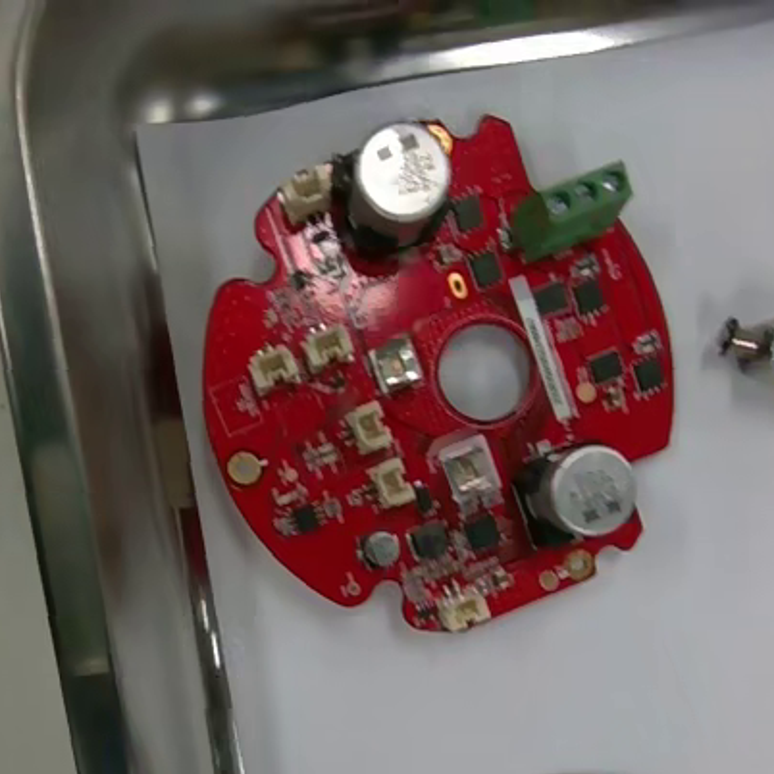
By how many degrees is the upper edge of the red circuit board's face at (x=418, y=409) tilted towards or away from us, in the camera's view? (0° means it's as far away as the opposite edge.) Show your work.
Normal (right, down, forward): (0.16, -0.14, -0.98)
Result: Away by 7°
